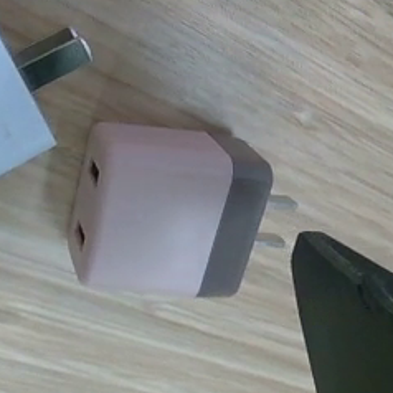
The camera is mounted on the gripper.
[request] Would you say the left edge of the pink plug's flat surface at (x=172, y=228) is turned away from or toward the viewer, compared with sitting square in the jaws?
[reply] Toward.
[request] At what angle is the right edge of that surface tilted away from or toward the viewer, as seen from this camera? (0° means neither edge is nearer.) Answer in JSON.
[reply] {"direction": "away", "degrees": 17}
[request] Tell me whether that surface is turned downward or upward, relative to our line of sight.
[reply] Down.
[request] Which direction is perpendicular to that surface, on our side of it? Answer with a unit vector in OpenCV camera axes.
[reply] [0.29, 0.42, -0.86]
